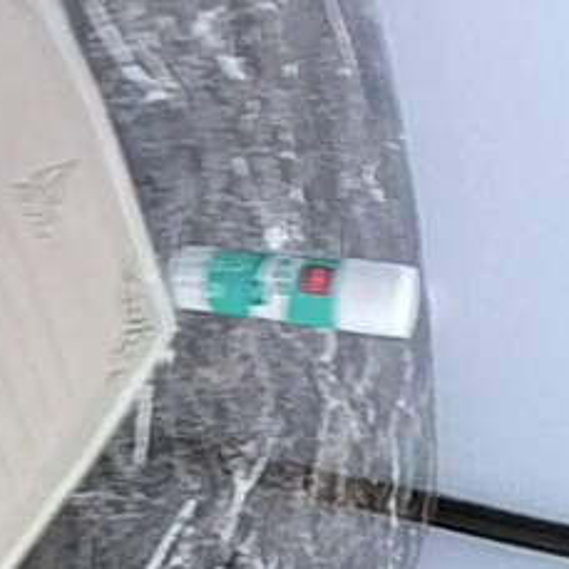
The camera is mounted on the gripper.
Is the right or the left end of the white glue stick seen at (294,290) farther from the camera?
Left
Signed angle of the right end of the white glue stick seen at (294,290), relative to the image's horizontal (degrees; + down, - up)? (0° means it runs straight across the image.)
6
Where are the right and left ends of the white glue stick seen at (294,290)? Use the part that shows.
(419,303) and (168,277)
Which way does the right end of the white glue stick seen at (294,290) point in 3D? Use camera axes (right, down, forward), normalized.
x=0.92, y=0.09, z=-0.38
